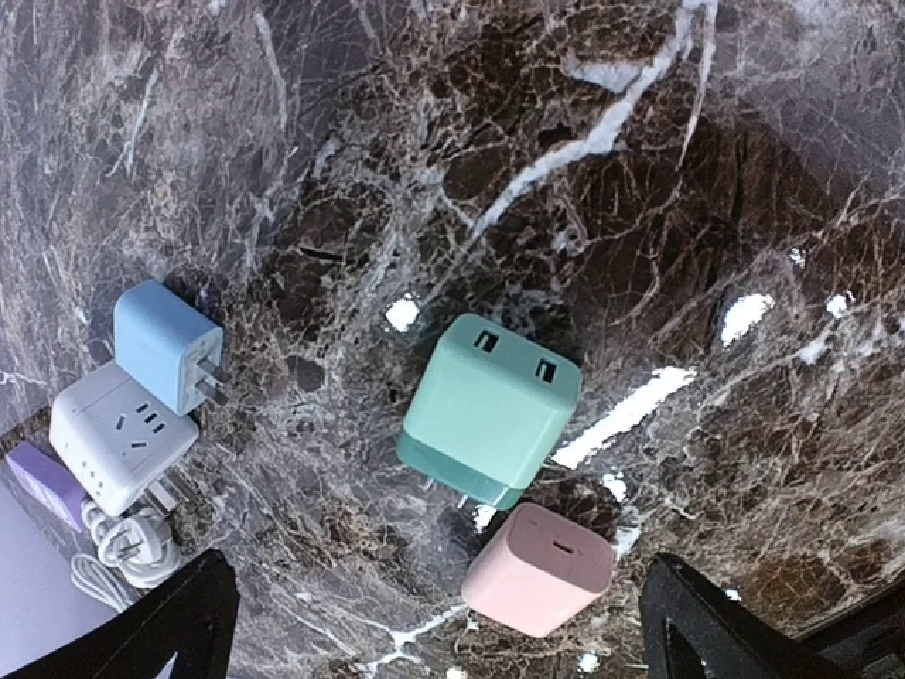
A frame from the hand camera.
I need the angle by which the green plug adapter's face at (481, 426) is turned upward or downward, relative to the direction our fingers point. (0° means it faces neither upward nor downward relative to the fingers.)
Up by 4 degrees.
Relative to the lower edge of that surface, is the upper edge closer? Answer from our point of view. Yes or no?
Yes.
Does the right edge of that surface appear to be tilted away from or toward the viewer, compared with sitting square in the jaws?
Toward.
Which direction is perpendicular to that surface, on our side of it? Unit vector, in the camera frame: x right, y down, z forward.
[-0.30, 0.35, -0.89]
